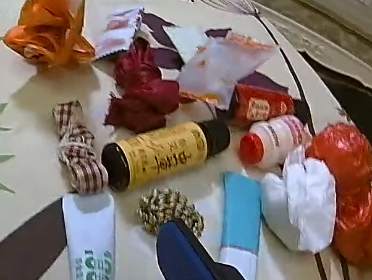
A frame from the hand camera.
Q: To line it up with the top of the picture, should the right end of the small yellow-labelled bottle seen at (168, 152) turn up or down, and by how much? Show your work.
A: Ends: right (229, 130); left (105, 173)
Result: turn it down by 19 degrees
